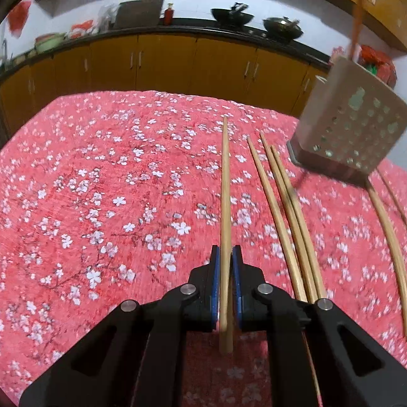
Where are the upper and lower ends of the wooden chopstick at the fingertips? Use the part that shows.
[225, 116] and [226, 354]
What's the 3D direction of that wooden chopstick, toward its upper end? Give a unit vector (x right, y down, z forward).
[0.07, -0.75, 0.65]
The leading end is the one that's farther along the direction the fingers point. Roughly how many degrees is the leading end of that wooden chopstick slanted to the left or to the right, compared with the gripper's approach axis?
0 deg
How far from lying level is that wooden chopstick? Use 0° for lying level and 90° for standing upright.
2 deg
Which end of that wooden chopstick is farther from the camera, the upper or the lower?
the upper end
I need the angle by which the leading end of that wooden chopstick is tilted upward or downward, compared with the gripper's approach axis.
33 deg upward
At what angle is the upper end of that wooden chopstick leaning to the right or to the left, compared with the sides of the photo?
0 deg
